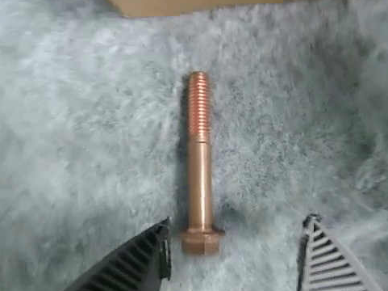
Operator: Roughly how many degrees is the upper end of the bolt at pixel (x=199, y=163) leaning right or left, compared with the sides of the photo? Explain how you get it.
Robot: Ends: upper (x=197, y=71); lower (x=201, y=254)
Result: 1° left
